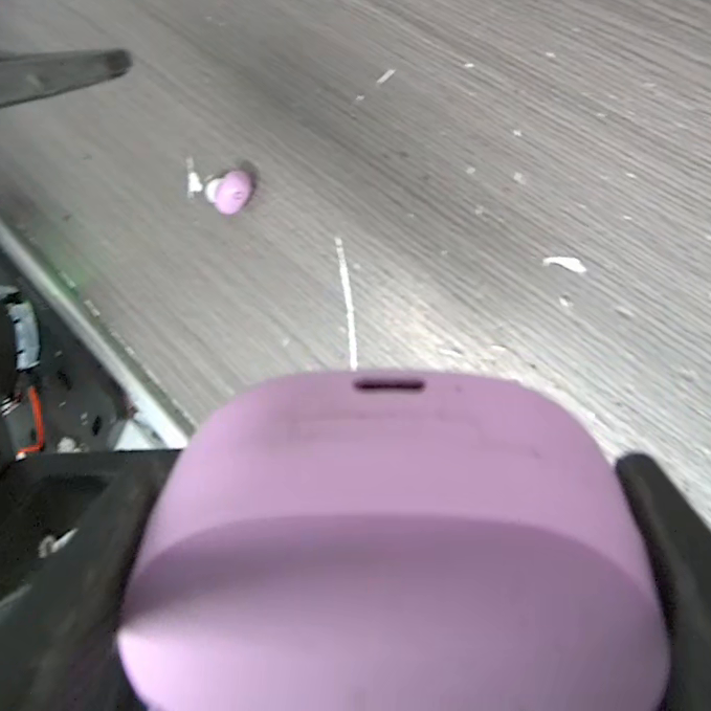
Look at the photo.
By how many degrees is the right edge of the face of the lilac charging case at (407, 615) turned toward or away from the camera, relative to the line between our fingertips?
1 degree toward.
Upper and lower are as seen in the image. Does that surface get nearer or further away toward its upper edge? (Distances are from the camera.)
Nearer.
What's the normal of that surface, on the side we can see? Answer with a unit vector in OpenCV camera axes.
[-0.05, 0.53, -0.85]
